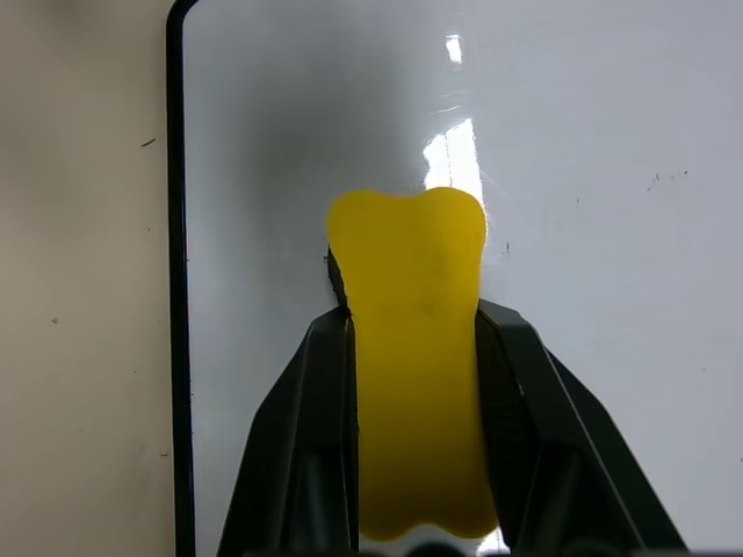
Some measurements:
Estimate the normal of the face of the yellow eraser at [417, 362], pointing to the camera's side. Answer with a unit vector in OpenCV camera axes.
x=-0.02, y=-0.25, z=-0.97

